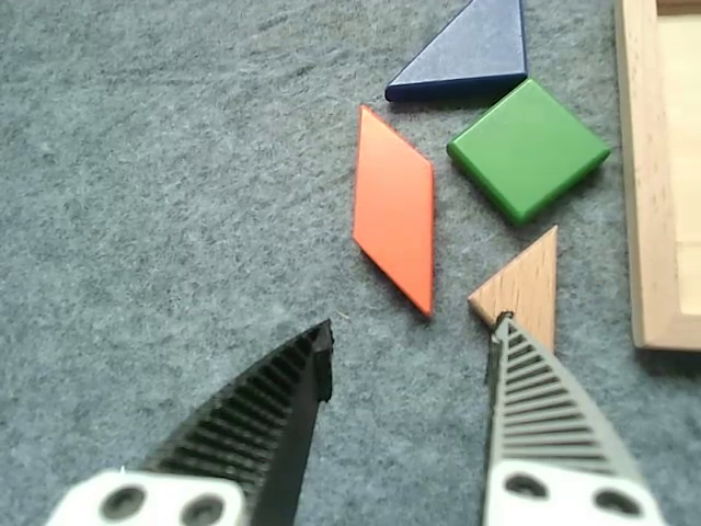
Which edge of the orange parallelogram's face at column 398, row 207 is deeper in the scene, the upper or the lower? upper
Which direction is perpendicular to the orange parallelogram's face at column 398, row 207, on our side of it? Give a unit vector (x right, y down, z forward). [-0.21, -0.22, -0.95]
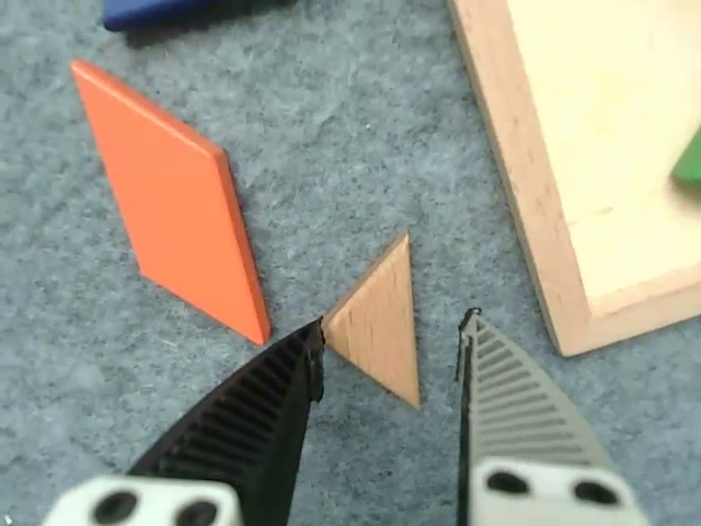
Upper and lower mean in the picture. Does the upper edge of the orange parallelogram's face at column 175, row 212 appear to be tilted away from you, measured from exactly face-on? no
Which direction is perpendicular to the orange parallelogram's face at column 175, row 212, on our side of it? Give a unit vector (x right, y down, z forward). [-0.04, 0.36, -0.93]
